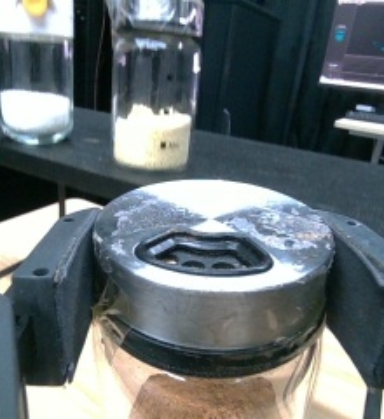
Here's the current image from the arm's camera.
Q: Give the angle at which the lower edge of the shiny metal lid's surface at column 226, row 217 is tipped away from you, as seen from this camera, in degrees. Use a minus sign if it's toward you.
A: -62
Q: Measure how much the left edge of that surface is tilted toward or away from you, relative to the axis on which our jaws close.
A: 1° toward me
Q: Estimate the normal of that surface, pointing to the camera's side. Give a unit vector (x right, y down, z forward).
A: x=0.05, y=-0.89, z=-0.46
